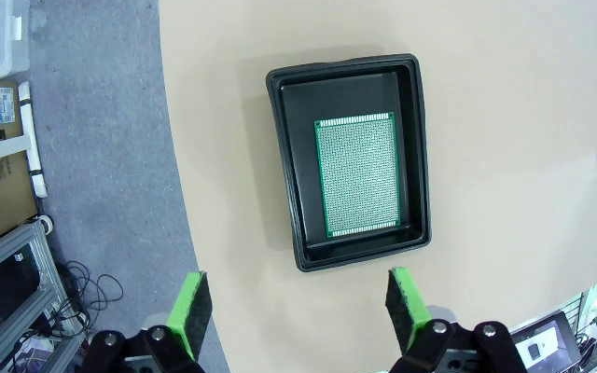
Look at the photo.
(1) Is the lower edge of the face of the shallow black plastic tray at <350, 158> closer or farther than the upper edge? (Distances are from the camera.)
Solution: Farther.
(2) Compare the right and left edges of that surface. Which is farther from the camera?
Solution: The right edge.
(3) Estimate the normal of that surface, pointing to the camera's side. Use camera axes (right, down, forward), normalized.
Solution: x=0.10, y=0.26, z=-0.96
